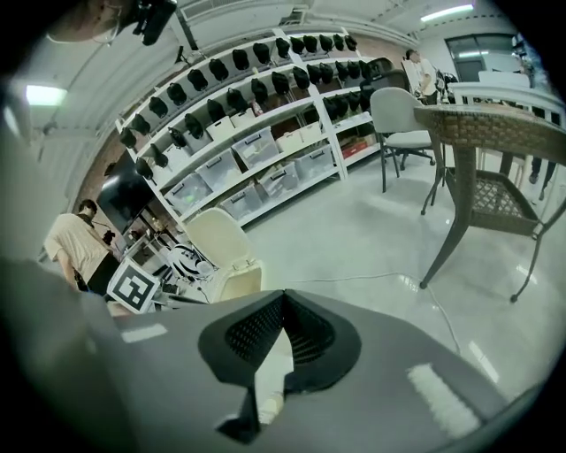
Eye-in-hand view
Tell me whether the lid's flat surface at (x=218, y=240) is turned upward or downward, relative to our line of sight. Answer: Down
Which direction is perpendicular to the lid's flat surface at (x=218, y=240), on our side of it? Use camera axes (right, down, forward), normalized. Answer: [0.07, 0.55, -0.83]
